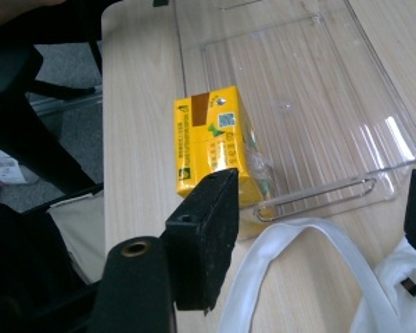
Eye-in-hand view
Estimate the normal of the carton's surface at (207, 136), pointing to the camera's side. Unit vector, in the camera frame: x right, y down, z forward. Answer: (-0.36, -0.44, -0.82)
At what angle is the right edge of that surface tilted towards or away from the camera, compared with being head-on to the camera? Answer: Towards by 25°
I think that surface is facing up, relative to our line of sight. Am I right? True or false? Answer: True
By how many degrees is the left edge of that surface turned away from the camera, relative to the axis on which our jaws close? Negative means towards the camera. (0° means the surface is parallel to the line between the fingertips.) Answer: 7
